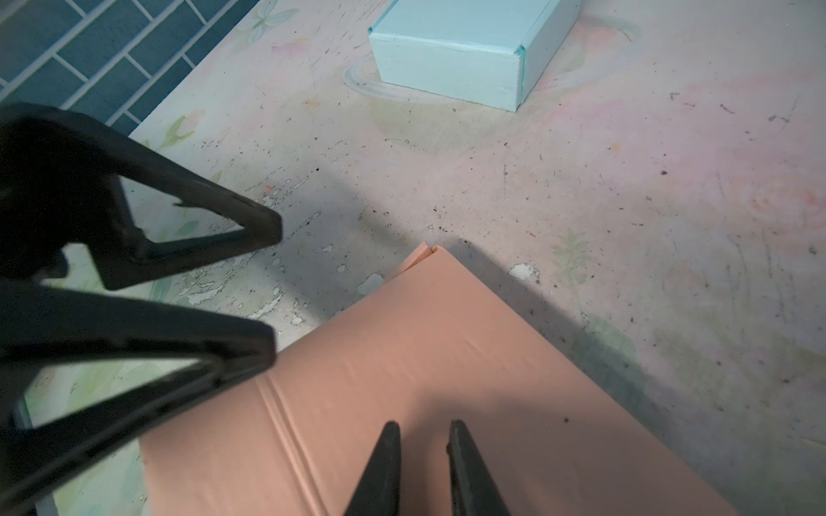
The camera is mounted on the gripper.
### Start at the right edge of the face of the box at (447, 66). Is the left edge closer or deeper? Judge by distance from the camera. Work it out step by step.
Normal (right, down, forward): (-0.58, 0.75, -0.31)
Result: deeper

